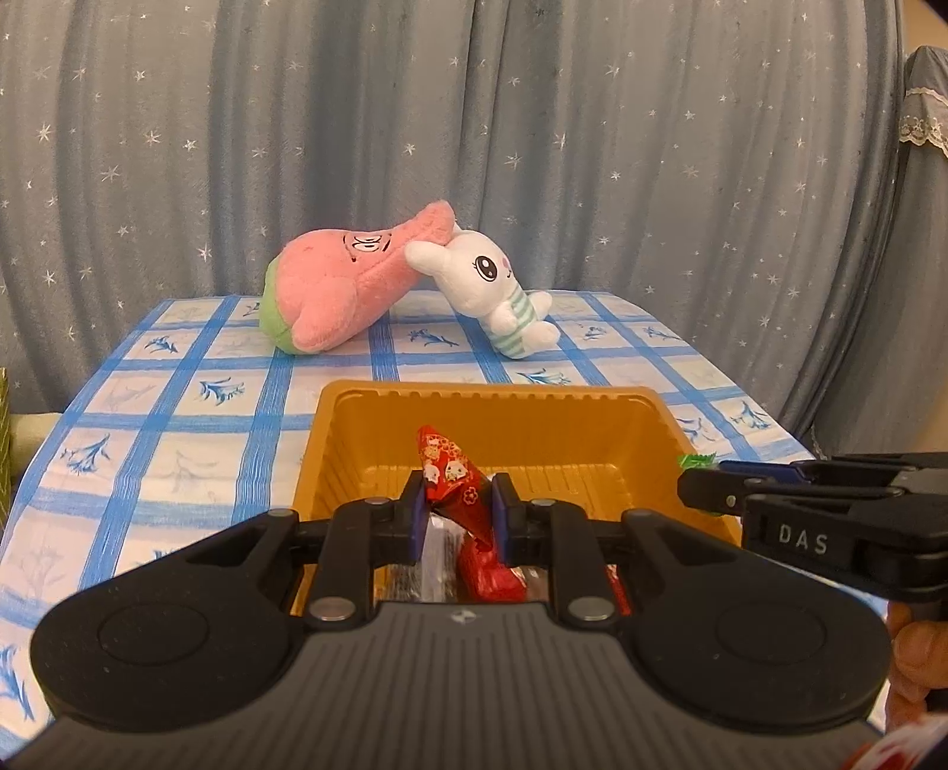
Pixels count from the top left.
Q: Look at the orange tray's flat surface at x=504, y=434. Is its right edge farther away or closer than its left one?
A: Farther away
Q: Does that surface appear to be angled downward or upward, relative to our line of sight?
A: Down
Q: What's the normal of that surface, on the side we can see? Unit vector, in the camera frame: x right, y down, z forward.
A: [0.13, 0.37, -0.92]
